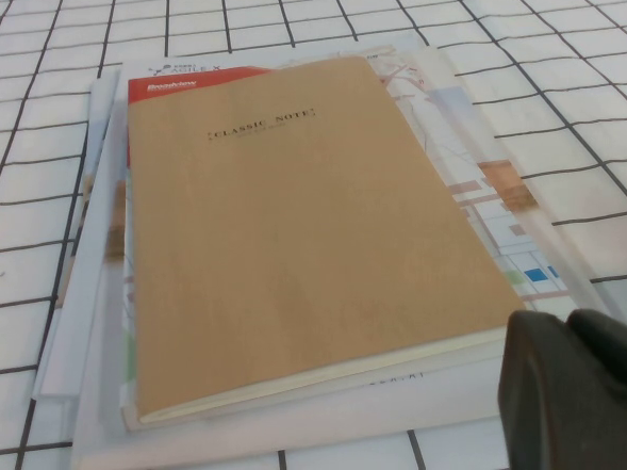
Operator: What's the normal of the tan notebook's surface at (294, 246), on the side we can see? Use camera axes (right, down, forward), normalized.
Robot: (-0.09, -0.72, -0.68)
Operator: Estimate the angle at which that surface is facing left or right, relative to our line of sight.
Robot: 9° left.
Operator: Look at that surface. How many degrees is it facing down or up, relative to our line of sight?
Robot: 46° up.
